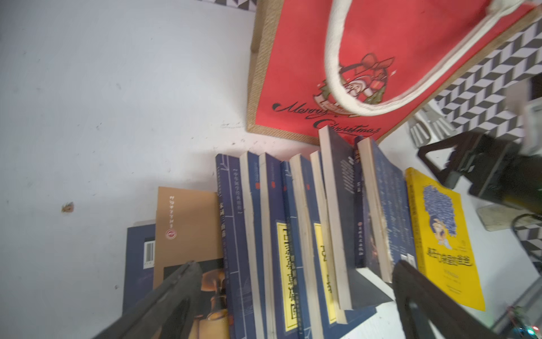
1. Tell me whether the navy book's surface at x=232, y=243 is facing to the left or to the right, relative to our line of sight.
Right
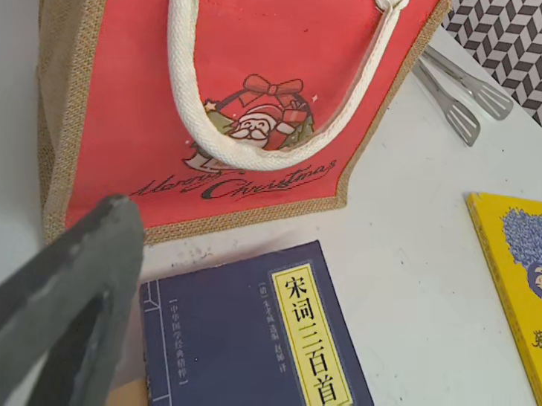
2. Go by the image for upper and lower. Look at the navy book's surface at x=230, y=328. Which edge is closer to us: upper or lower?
Lower
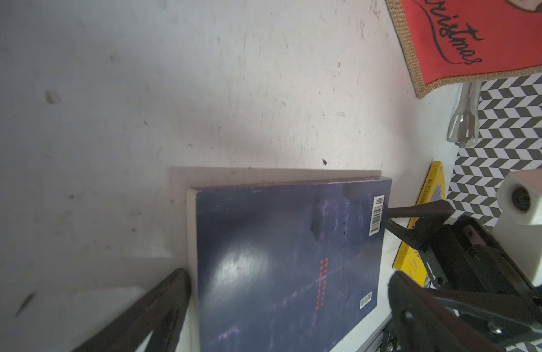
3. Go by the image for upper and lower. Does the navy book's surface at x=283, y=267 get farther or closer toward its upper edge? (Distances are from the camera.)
Closer
